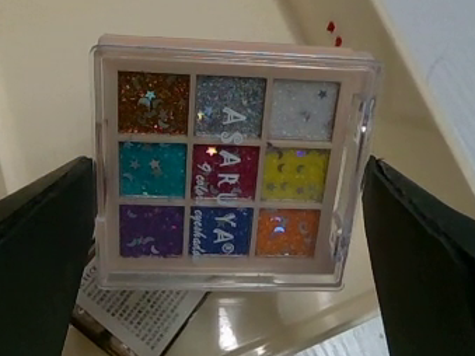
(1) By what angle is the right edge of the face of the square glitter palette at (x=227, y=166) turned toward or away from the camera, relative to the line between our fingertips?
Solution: 5° away
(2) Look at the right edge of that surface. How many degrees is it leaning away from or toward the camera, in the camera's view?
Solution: 3° away
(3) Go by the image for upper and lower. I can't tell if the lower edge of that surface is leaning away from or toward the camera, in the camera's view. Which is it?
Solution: Away
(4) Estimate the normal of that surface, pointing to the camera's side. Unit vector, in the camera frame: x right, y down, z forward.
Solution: (0.06, 0.42, -0.90)
